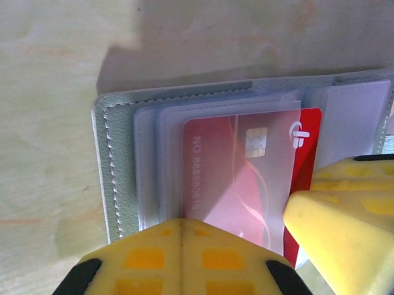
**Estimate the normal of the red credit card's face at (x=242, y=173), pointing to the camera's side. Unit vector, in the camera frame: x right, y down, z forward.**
(0.36, 0.36, -0.86)

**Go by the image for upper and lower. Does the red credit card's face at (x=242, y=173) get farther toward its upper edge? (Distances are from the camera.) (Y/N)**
N

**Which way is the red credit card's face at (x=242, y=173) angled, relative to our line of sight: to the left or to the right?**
right

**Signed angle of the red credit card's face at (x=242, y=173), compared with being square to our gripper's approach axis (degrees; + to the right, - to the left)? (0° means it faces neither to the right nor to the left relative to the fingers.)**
19

